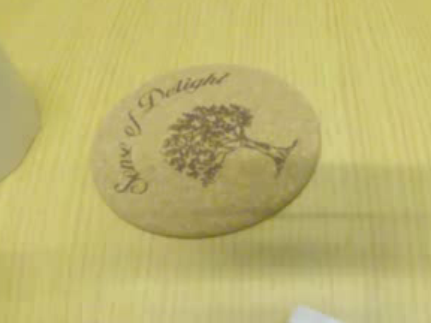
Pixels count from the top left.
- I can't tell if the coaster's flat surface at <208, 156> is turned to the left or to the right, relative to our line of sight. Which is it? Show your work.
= Normal (right, down, forward): [-0.13, -0.58, -0.80]
Result: to the left
